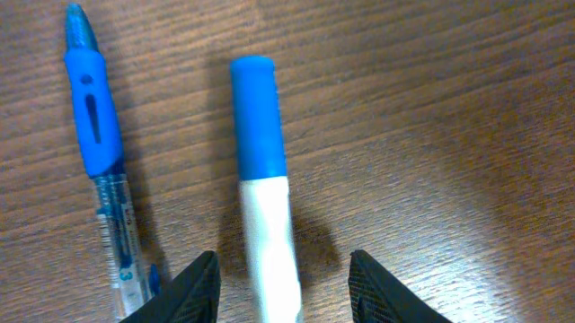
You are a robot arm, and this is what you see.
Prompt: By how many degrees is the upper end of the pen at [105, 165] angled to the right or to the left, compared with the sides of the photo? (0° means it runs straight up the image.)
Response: 10 degrees left

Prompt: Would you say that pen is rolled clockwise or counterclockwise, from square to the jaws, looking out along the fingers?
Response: CCW

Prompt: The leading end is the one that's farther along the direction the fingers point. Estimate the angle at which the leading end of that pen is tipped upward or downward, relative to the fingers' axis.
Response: 64 degrees up

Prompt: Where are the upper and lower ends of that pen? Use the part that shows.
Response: [75, 4] and [133, 314]

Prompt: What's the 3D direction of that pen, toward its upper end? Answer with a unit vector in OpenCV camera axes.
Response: x=-0.18, y=-0.98, z=-0.01

